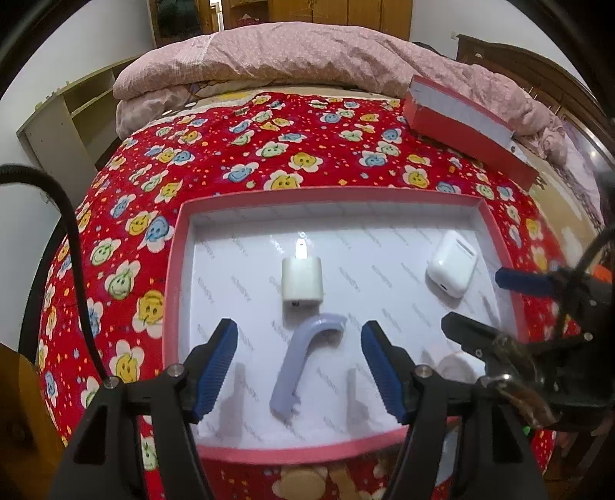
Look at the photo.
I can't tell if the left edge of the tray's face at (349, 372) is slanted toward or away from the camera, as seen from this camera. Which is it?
Toward the camera
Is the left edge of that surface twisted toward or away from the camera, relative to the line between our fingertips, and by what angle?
Toward the camera by 2 deg
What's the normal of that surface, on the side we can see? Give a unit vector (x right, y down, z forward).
x=0.08, y=-0.44, z=-0.89
